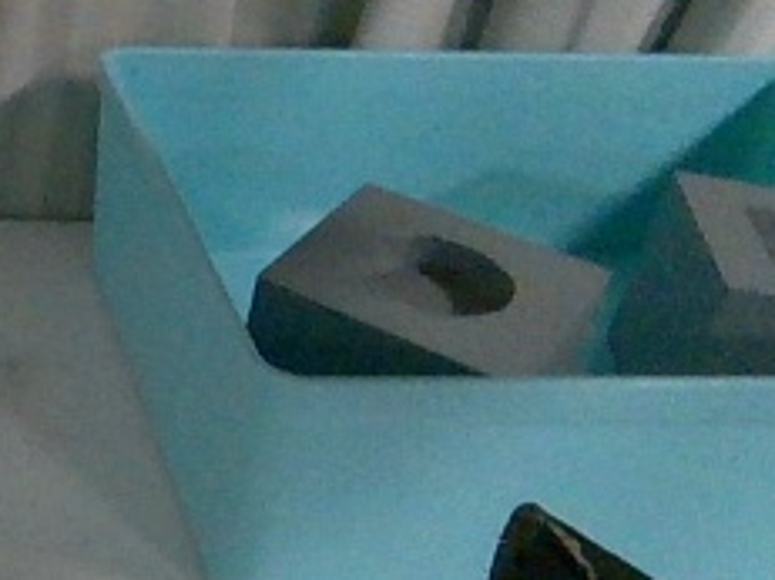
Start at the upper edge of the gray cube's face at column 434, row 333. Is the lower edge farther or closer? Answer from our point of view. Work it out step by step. Normal (right, down, forward): x=0.24, y=-0.81, z=-0.53
Result: closer
